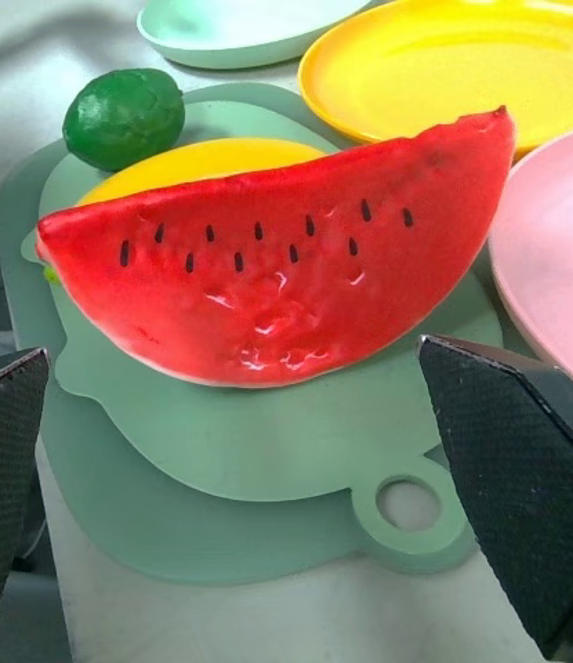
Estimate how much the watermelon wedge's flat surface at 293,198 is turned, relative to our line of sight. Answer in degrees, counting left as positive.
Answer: -16
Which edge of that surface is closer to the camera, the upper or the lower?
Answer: Upper.
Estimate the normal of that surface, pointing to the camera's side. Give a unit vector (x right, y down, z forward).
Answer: x=0.25, y=0.41, z=-0.88
